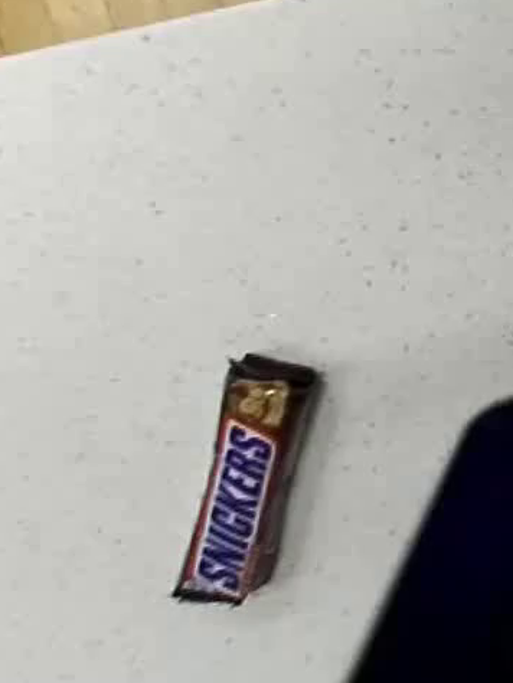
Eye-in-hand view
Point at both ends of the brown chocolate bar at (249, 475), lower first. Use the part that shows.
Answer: (217, 602) and (280, 357)
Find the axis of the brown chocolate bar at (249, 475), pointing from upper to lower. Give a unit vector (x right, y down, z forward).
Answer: (-0.16, 0.93, 0.34)
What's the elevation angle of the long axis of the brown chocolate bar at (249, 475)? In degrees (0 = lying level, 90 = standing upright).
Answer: 1°.
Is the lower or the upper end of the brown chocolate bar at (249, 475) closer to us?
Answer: Upper.
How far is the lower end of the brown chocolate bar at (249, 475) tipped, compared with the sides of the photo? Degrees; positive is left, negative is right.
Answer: 14
